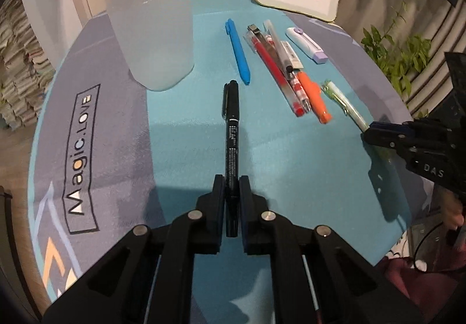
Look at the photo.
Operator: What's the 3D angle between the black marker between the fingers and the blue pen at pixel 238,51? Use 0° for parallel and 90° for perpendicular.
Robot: 9 degrees
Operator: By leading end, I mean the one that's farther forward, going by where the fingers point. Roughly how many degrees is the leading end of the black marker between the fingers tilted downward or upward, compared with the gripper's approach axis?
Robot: 47 degrees up
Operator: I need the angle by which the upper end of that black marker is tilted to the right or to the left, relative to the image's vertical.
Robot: 1 degree left
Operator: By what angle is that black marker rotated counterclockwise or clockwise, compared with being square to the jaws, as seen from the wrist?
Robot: 1 degree CCW
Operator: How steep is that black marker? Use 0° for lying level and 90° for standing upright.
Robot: 1 degree
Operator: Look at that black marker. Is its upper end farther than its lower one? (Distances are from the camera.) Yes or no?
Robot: yes
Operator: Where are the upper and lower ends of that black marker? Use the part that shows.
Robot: 231,80 and 232,237
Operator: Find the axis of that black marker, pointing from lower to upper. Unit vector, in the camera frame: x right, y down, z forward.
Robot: (-0.01, -0.94, 0.34)
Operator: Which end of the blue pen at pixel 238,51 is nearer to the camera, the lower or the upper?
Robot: lower
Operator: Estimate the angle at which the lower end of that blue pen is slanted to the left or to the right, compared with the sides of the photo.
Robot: 17 degrees right
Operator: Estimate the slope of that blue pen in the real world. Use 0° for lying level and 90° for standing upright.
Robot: 1 degree
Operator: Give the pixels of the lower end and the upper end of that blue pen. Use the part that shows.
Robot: 248,85 and 228,19
